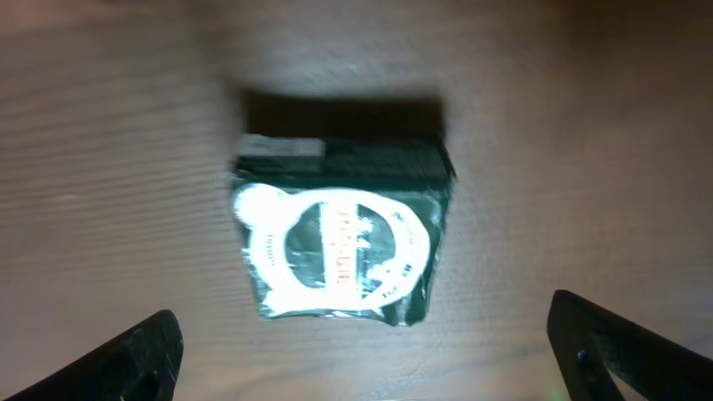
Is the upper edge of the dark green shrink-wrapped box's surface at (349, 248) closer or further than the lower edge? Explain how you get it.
Normal (right, down, forward): (-0.03, 0.51, -0.86)
Result: Closer.
